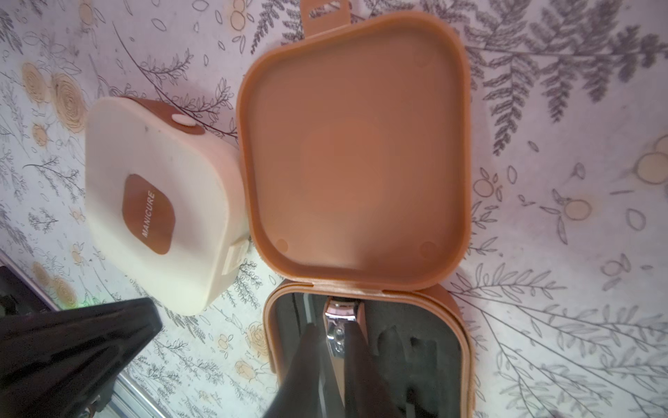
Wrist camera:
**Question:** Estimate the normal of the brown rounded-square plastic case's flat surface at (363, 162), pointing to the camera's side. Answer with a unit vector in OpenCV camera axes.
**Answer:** (-0.29, 0.18, -0.94)

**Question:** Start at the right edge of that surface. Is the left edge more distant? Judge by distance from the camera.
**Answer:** yes

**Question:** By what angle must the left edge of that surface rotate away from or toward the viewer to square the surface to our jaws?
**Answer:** turn it toward the viewer by 18°

